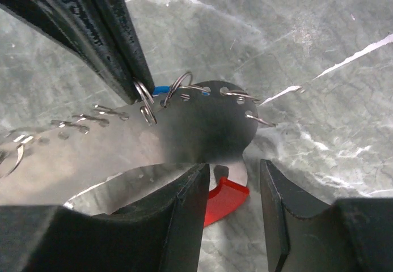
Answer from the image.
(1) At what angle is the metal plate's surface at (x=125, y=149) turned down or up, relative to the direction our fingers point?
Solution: 34 deg up.
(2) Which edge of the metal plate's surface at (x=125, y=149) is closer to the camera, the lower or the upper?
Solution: Upper.
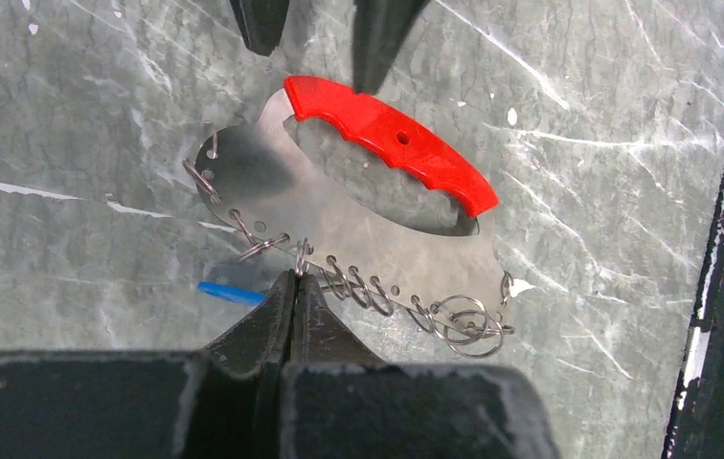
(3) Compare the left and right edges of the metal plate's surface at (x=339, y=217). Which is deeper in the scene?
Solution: Right.
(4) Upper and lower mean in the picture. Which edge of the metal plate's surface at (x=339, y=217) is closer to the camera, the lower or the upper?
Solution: Lower.
